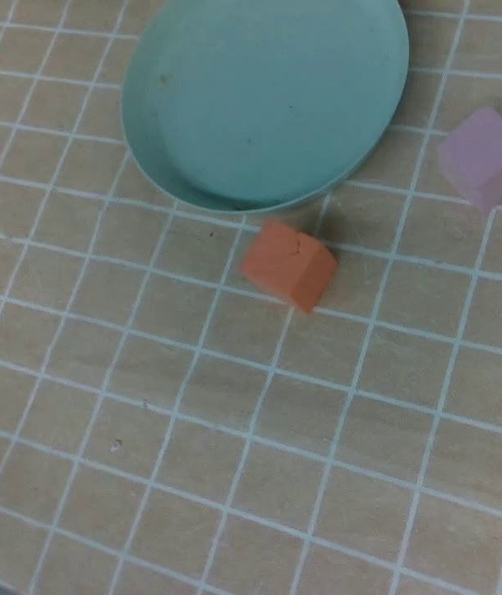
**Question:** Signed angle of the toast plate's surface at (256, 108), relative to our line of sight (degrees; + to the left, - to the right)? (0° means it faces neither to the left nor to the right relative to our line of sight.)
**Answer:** 25

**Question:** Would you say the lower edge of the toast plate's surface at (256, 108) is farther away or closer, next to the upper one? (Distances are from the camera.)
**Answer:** Closer

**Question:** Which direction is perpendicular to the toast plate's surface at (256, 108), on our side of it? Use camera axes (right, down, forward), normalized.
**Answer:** (-0.37, -0.32, -0.87)

